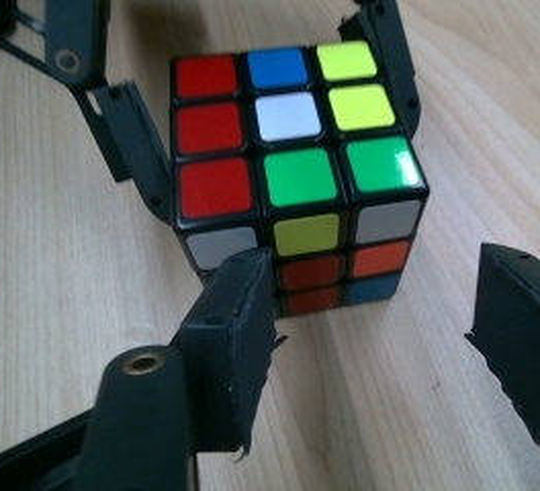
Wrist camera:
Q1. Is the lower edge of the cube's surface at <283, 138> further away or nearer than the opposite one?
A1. nearer

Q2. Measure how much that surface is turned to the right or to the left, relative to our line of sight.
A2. to the left by 3°

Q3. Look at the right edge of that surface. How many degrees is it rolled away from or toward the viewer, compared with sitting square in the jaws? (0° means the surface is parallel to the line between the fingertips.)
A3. away from the viewer by 3°

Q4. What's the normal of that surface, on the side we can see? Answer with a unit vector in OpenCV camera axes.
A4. [-0.08, -0.44, -0.89]

